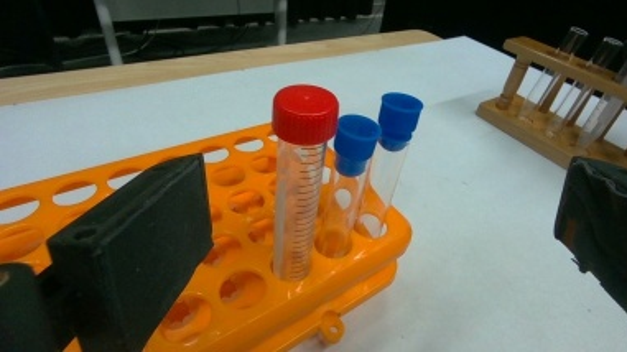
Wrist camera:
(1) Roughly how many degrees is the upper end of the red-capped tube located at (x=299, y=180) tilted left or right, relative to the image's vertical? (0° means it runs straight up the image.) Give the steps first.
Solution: Ends: upper (x=307, y=84); lower (x=291, y=280)
Result: 5° right
